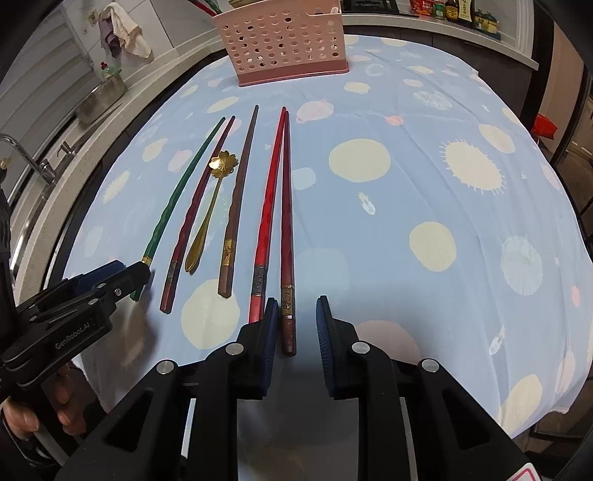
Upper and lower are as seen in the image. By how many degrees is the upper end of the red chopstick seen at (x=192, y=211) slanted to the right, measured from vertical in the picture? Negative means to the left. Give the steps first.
Ends: upper (x=234, y=115); lower (x=165, y=312)
Result: 19
